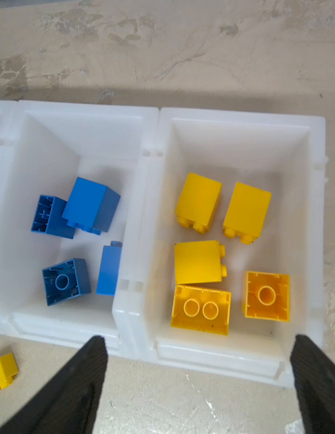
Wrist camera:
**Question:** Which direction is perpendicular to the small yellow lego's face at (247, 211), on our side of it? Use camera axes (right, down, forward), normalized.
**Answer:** [-0.20, -0.20, -0.96]

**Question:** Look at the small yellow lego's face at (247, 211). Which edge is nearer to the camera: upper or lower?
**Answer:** The lower edge

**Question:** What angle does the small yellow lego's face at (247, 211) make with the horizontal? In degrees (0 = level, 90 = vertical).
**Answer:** 1 degree

